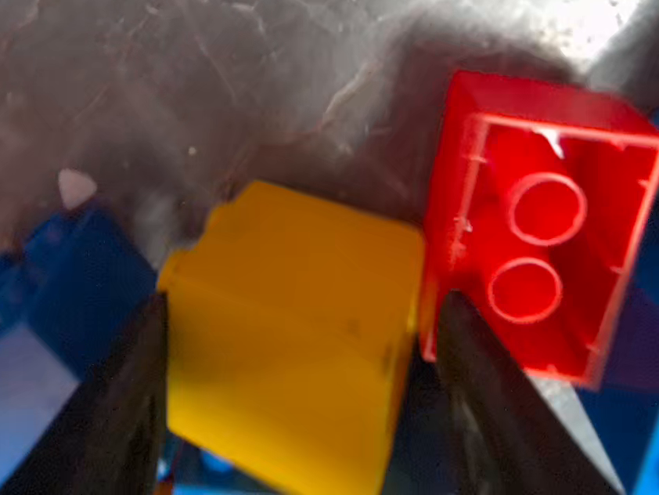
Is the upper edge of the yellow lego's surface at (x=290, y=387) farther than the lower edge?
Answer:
No.
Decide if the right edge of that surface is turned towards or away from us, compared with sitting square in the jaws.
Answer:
Towards.
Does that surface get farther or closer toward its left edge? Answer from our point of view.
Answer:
Farther.
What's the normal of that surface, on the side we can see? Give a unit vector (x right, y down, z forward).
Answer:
(-0.18, 0.42, -0.89)
